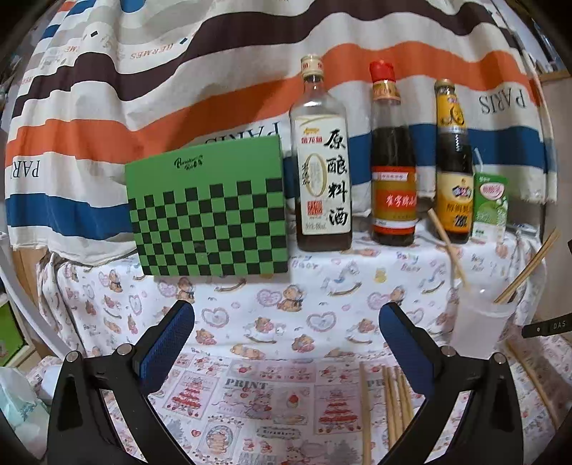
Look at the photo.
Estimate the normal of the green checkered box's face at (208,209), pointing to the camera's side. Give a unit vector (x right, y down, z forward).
(-0.01, 0.27, -0.96)
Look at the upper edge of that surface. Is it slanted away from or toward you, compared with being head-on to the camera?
Toward.
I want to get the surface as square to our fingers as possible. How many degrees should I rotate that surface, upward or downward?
Turn it up by 2°.
